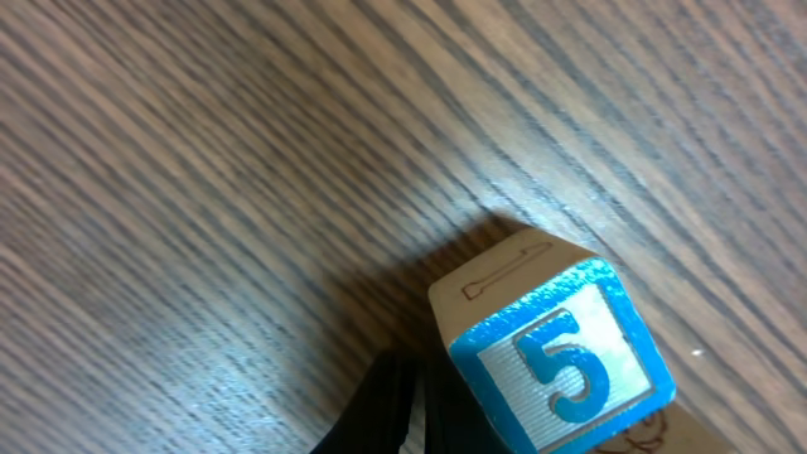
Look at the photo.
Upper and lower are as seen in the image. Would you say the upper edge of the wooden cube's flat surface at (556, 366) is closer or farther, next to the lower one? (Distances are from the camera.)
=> closer
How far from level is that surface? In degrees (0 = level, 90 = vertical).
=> 1°
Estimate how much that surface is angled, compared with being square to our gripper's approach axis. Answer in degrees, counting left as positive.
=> -1
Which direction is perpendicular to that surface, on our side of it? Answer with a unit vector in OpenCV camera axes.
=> (0.02, 0.15, -0.99)
